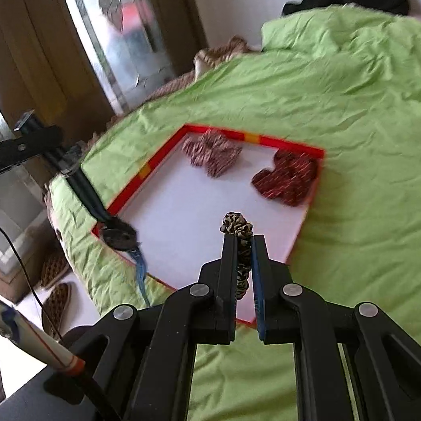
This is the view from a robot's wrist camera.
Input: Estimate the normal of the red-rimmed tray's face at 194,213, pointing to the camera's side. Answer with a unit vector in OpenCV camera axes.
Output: (-0.25, -0.58, -0.77)
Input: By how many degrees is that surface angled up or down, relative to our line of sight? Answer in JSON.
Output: {"direction": "up", "degrees": 37}
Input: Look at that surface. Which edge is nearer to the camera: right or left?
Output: Right
